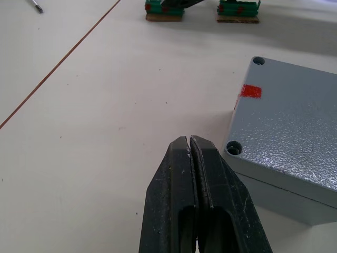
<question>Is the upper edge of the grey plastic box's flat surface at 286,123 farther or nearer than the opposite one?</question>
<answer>Farther.</answer>
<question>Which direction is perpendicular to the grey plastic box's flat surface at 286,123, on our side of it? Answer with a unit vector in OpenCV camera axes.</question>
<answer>(-0.04, -0.55, -0.83)</answer>
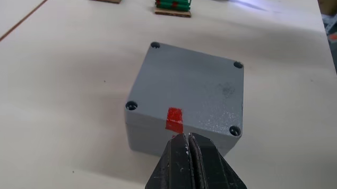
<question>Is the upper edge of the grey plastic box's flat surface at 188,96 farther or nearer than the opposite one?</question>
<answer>Farther.</answer>
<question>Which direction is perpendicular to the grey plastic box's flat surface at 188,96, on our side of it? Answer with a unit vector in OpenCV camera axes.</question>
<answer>(0.11, -0.66, -0.74)</answer>
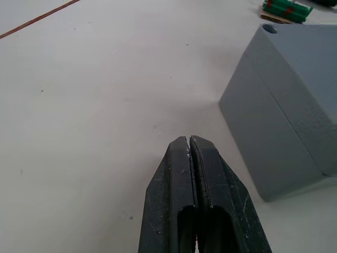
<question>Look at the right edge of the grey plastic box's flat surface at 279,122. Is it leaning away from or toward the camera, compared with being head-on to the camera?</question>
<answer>Toward.</answer>
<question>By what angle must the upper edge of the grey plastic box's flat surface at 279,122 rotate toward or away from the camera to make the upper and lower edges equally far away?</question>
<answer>Turn it away from the camera by 4°.</answer>
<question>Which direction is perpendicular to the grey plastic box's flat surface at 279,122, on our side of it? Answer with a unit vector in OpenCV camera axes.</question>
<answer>(-0.95, 0.06, -0.31)</answer>
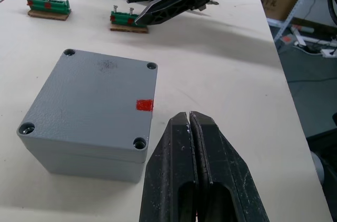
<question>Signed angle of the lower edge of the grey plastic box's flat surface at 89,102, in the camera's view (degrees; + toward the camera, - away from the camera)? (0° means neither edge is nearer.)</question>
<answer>39</answer>
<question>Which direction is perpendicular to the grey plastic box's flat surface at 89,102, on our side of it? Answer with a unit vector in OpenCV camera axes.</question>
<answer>(0.17, -0.60, -0.78)</answer>
